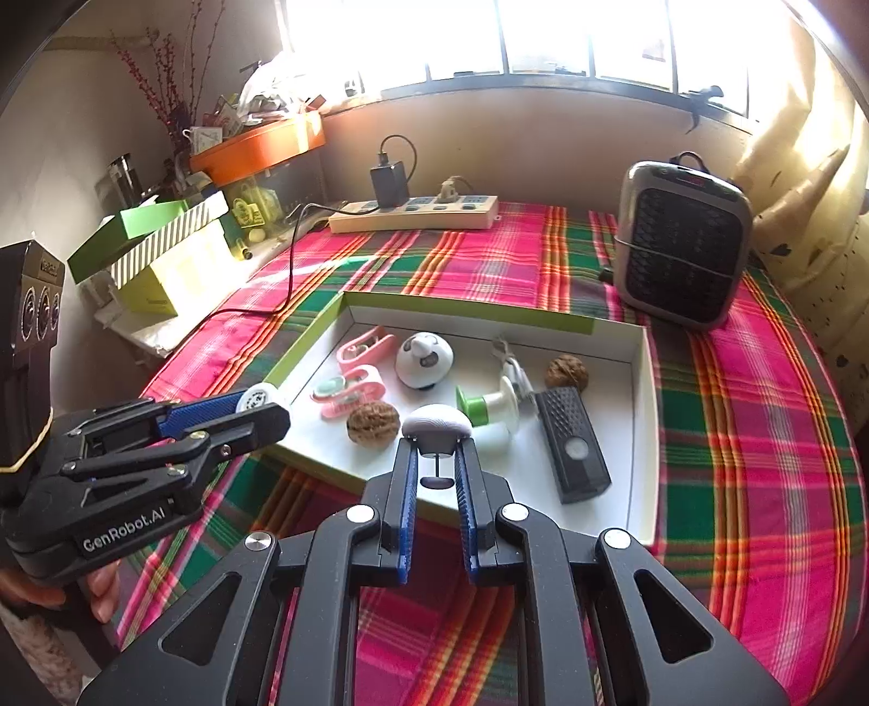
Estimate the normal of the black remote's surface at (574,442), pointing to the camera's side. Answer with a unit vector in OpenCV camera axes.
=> [-0.17, -0.71, -0.68]
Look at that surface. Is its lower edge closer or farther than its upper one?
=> Closer.
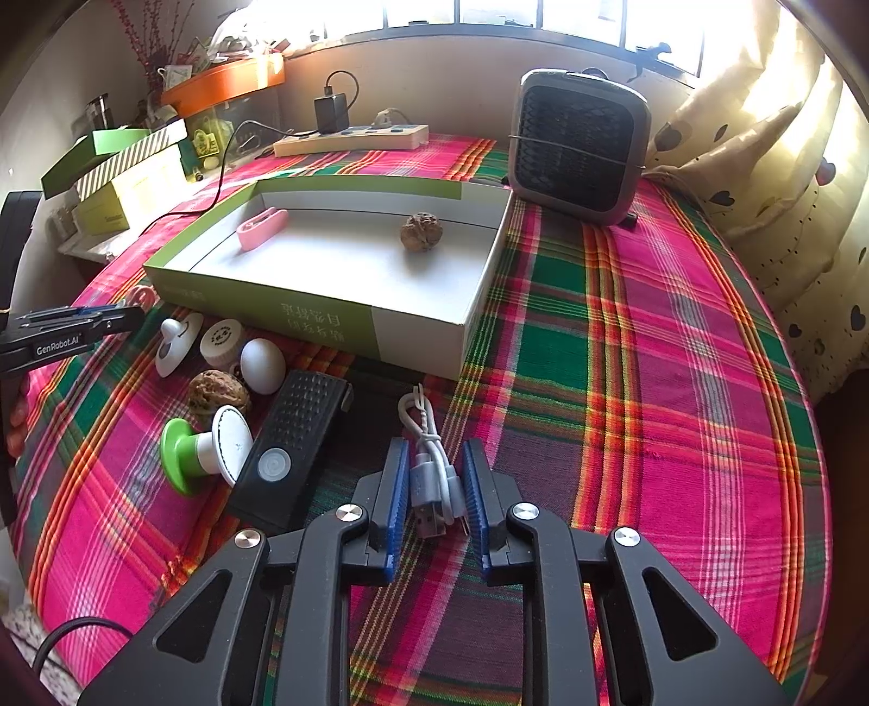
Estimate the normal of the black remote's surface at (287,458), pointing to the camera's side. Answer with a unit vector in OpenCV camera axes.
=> [0.01, -0.66, -0.75]
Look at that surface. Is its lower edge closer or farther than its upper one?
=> Closer.
